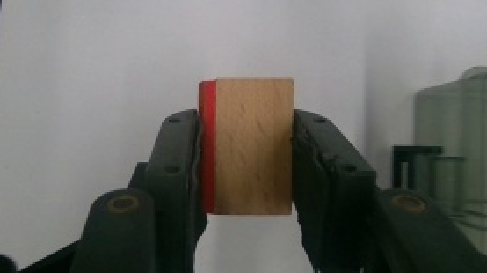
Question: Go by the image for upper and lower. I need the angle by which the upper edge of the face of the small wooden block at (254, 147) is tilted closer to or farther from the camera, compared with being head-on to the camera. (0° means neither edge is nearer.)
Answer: 4° closer

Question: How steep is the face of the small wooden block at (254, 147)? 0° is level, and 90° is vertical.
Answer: 3°

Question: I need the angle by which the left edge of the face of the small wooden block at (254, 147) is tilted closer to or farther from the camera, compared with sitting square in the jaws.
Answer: 1° closer

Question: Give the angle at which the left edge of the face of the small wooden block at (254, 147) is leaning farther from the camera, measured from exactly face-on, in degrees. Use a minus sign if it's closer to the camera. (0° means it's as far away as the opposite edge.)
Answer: -8

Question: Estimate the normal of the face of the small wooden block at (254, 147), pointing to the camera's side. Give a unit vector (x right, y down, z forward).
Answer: [0.11, 0.04, -0.99]

